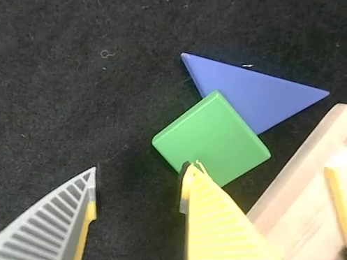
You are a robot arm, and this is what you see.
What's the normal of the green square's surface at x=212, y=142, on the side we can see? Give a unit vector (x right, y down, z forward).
[0.08, 0.27, -0.96]
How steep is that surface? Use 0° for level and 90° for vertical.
9°
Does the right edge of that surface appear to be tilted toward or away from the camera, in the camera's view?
away
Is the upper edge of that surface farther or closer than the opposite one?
closer
